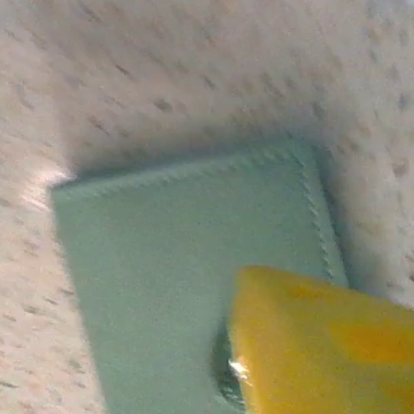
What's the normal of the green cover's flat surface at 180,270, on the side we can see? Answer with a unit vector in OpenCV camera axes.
[-0.25, 0.28, -0.93]
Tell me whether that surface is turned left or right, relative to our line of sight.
Left.
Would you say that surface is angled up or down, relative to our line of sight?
Down.
